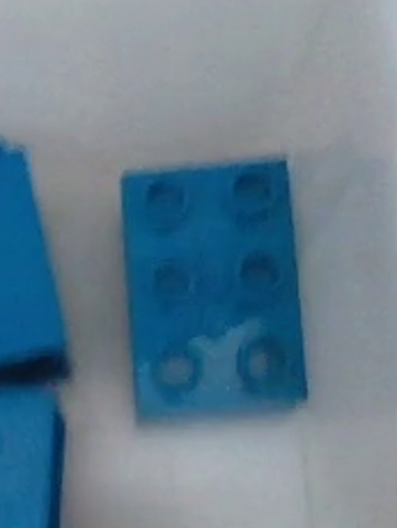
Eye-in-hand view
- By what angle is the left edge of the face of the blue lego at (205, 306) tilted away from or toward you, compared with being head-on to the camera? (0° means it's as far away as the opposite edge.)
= 2° toward
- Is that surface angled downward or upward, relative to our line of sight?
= up
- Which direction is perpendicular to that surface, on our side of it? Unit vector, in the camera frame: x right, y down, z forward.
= x=0.02, y=-0.24, z=-0.97
